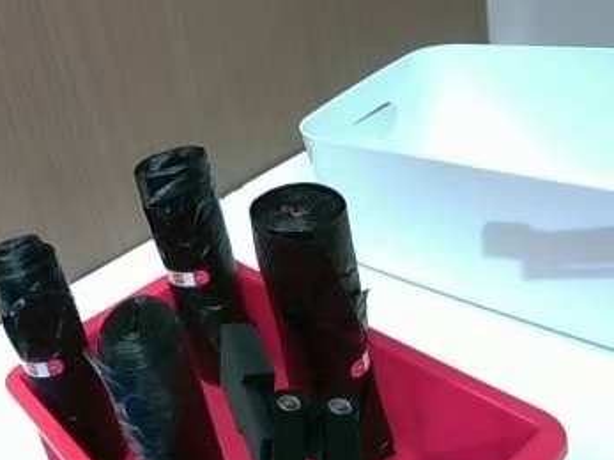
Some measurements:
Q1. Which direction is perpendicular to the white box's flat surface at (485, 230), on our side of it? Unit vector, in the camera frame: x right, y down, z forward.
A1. x=-0.63, y=0.54, z=-0.56

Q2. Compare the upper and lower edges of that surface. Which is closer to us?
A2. The upper edge.

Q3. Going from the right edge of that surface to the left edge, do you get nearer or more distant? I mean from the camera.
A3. More distant.

